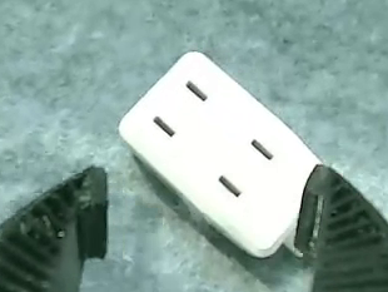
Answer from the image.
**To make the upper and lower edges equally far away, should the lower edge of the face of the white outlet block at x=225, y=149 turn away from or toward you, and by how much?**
turn it away from me by 7°

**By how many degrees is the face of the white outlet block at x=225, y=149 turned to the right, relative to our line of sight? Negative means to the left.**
6

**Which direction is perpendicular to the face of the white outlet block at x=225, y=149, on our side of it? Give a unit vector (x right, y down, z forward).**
x=0.06, y=-0.12, z=-0.99

